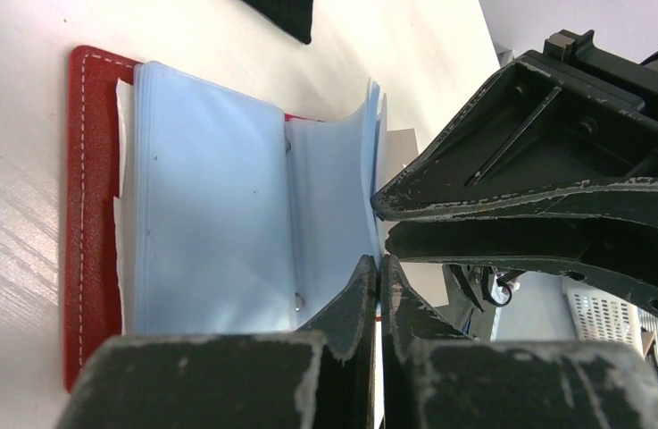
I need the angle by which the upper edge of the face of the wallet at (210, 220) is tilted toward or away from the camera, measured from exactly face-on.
4 degrees away
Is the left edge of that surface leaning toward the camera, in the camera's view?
yes
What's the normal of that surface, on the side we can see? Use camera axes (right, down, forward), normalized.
x=0.74, y=-0.07, z=-0.67
